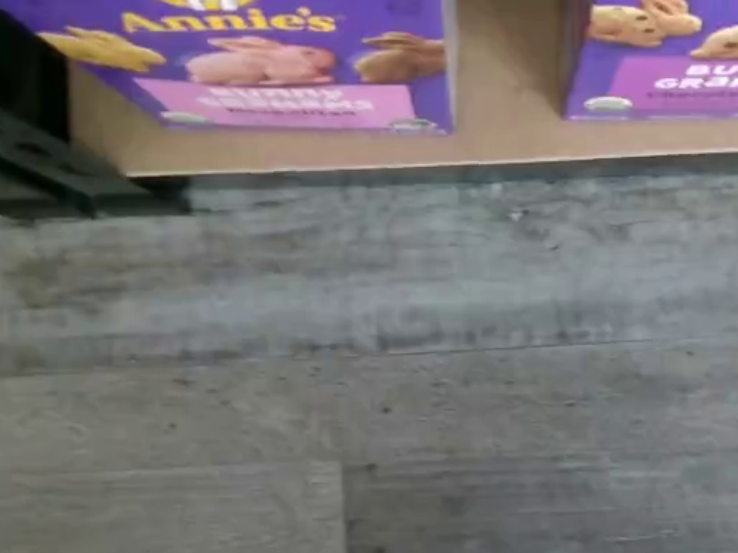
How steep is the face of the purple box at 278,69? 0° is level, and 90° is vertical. 87 deg.
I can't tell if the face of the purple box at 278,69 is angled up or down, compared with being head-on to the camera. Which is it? Down.
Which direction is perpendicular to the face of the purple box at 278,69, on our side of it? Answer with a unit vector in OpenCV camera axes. (-0.02, 1.00, -0.09)
